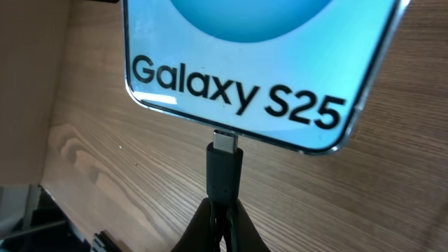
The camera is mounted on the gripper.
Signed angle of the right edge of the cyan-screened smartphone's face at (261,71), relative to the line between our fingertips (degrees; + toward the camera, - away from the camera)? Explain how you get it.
Normal (right, down, forward): (-0.38, 0.26, -0.89)
Line between the fingertips: (1.00, 0.01, 0.00)
Result: 22
